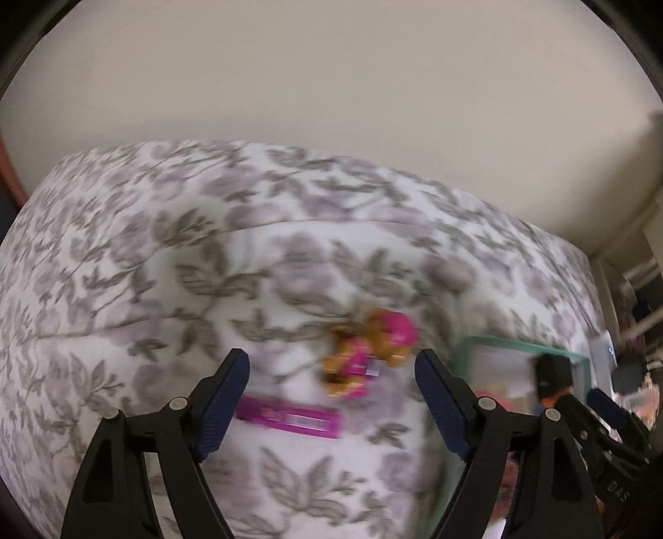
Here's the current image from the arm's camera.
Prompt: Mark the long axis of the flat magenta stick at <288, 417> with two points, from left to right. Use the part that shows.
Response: <236, 406> and <341, 425>

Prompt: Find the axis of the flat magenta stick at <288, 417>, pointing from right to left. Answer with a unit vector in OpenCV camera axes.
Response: x=-0.99, y=-0.17, z=-0.02

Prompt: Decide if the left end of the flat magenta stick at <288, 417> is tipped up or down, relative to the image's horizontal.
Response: up

